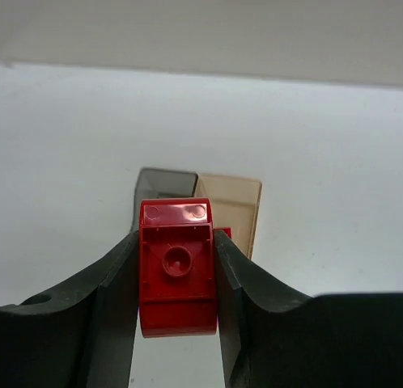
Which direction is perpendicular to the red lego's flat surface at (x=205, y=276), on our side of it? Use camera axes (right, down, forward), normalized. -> x=0.04, y=-0.32, z=-0.95
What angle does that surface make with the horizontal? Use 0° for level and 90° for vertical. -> 12 degrees
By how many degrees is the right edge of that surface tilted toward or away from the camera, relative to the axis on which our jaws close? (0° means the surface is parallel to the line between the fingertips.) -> 1 degree away
